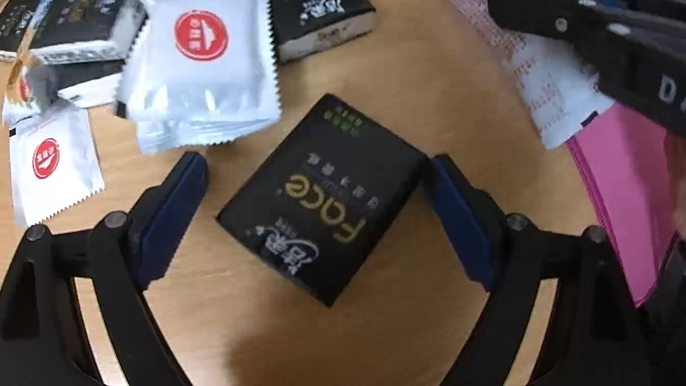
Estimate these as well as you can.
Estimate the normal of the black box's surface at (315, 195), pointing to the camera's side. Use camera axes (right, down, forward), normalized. x=0.10, y=-0.20, z=-0.97
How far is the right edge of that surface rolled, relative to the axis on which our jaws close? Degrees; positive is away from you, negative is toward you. 0
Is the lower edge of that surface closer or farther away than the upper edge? Closer.
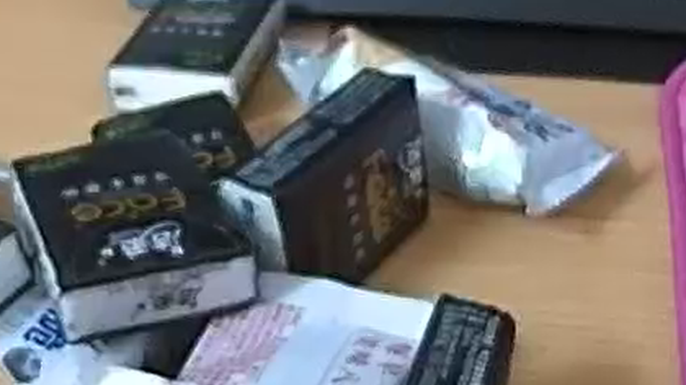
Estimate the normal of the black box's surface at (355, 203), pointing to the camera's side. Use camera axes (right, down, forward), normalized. x=0.77, y=0.26, z=-0.58
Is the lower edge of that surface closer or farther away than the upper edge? Farther away.
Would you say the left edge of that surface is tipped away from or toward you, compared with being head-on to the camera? Toward.
